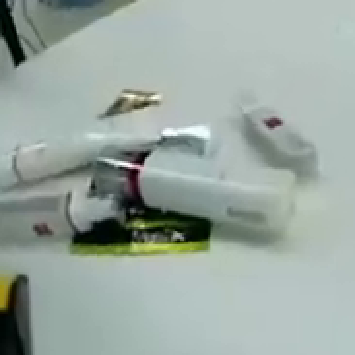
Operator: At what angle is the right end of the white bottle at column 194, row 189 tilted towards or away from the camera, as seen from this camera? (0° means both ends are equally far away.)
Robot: 24 degrees towards
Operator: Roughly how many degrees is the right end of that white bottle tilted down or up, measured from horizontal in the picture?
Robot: 12 degrees down
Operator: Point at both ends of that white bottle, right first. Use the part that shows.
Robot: column 293, row 208 and column 96, row 166
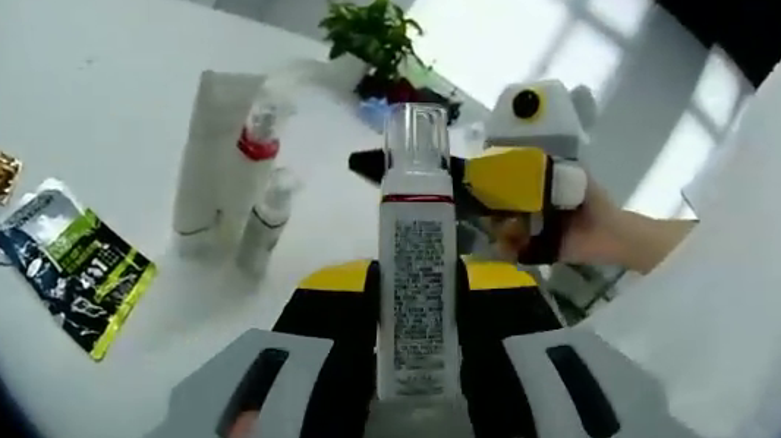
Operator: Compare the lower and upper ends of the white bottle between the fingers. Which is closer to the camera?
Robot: lower
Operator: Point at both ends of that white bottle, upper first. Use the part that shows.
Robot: column 418, row 104 and column 417, row 400
